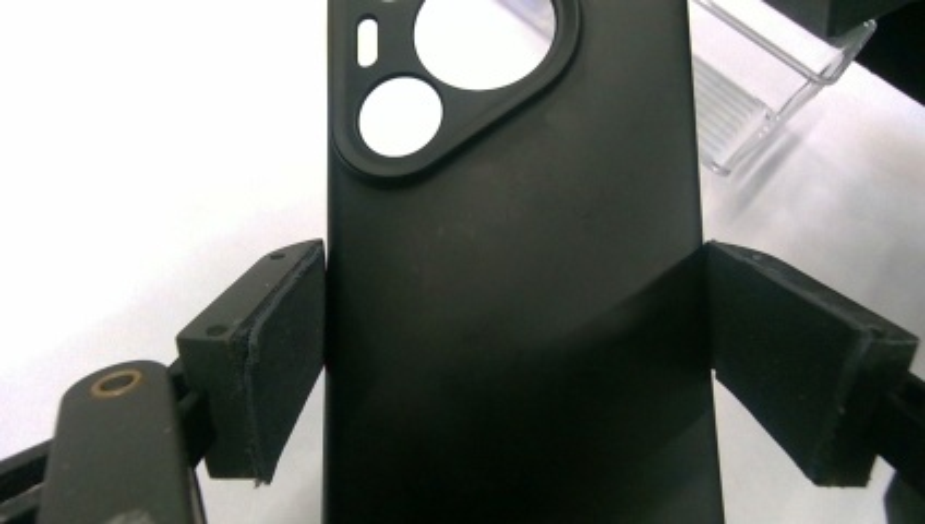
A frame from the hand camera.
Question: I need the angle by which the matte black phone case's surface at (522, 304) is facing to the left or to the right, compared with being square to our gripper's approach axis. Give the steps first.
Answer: Normal (right, down, forward): (-0.03, -0.08, -1.00)
Fingers: (0.00, -0.30, 0.95)
Result: To the left by 2 degrees

